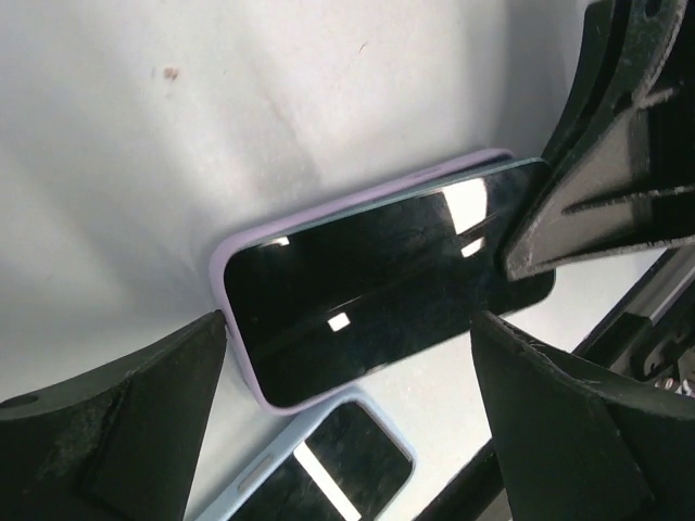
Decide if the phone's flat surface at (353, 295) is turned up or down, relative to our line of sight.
Down
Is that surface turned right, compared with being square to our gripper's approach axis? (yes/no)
Yes
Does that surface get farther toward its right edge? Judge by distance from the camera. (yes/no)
Yes
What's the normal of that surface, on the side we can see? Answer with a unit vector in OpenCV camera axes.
x=0.41, y=0.21, z=-0.88
